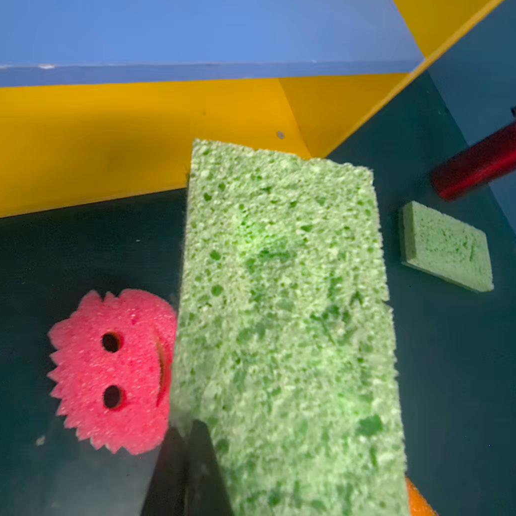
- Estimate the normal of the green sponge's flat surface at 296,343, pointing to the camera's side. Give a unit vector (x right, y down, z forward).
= x=0.26, y=-0.38, z=-0.89
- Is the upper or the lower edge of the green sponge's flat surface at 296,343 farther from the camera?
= Upper.
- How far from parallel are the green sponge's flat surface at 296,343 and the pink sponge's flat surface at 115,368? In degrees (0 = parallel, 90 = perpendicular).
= 15°.
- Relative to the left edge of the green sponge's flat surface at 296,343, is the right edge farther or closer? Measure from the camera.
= Farther.
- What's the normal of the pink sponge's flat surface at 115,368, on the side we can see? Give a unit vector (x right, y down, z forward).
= x=0.49, y=-0.29, z=-0.82
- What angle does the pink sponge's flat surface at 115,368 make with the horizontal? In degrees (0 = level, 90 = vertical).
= 0°.
